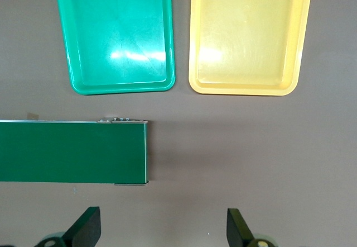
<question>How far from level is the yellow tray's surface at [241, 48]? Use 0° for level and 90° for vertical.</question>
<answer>1°</answer>
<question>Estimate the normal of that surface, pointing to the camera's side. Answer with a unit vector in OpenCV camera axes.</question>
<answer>(0.00, 0.19, -0.98)</answer>
